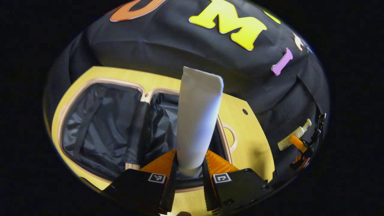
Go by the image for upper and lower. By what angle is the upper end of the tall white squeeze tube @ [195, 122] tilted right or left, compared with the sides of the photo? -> 9° right
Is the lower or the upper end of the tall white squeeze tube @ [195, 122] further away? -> Lower
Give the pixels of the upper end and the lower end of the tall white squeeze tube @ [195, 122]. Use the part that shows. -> [203, 68] and [186, 175]
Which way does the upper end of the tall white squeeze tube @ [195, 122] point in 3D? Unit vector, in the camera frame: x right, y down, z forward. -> (0.10, -0.93, -0.35)
